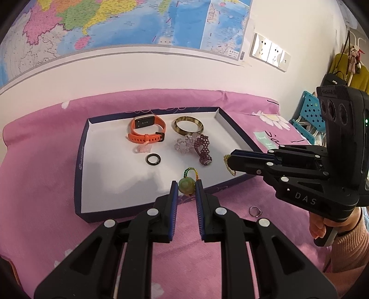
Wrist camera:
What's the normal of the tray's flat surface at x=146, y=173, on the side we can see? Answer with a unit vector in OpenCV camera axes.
(0.18, -0.69, -0.70)
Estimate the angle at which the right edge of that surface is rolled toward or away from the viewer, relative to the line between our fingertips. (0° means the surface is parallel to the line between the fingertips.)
10° away from the viewer
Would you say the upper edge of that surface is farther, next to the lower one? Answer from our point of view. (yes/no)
Yes
